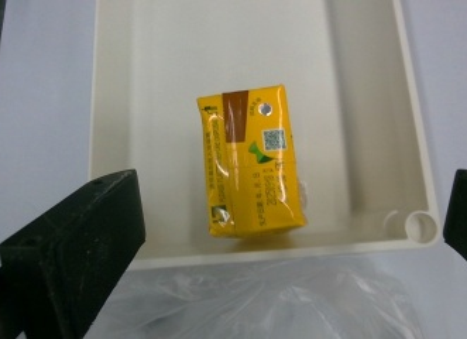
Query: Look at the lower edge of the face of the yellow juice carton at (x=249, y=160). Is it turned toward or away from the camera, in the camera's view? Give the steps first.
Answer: Normal (right, down, forward): [-0.17, -0.21, -0.96]
Result: toward the camera
